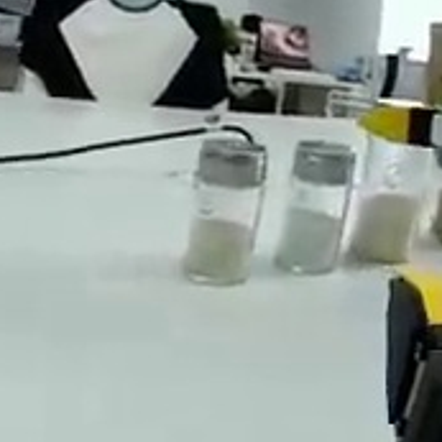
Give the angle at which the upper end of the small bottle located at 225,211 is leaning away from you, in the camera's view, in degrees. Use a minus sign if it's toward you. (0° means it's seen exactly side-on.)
-16

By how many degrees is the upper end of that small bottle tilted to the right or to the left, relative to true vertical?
left by 1°

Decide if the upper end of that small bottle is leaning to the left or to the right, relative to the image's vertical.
right

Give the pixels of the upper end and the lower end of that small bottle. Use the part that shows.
235,137 and 213,285

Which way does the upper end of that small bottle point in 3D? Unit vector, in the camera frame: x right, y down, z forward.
[0.12, -0.95, -0.28]

